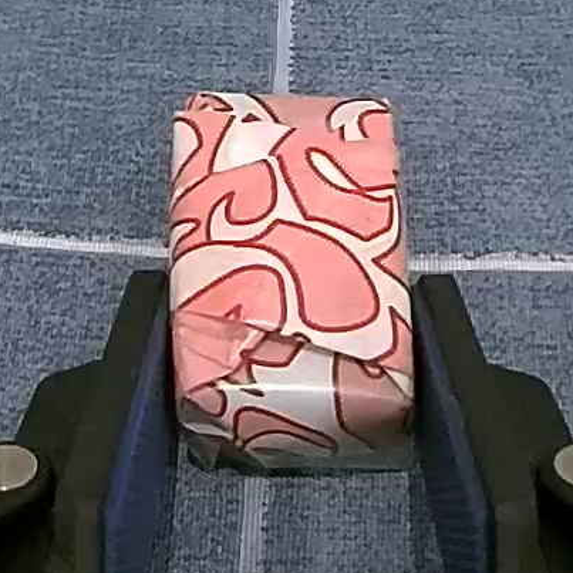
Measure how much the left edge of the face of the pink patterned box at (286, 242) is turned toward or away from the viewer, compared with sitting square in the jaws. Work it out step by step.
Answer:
Normal (right, down, forward): [0.04, -0.42, -0.91]
Line between the fingertips: [1.00, 0.00, 0.00]
Result: 2 deg toward the viewer
